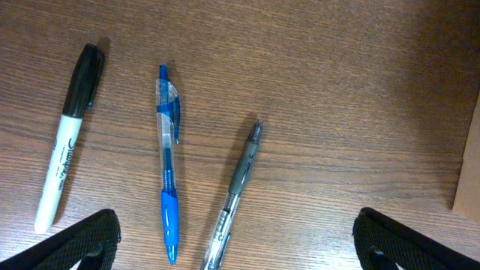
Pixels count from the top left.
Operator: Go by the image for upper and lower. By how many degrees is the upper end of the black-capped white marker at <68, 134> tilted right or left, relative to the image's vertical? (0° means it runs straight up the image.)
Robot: Right by 17°.
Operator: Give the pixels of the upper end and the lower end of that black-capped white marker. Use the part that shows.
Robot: <95, 45> and <38, 232>
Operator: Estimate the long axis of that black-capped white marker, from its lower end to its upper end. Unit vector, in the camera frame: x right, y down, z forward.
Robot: [0.32, -0.95, -0.05]
